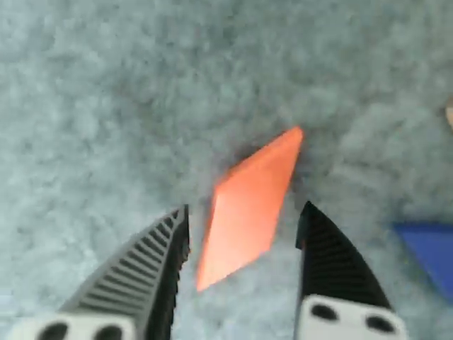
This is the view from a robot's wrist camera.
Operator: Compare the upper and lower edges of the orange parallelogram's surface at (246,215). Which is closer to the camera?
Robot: Upper
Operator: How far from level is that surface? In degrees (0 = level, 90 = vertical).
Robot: 3°
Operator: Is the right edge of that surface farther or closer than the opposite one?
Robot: Farther
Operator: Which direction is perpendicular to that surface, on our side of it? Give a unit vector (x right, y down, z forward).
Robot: x=0.08, y=0.41, z=-0.91
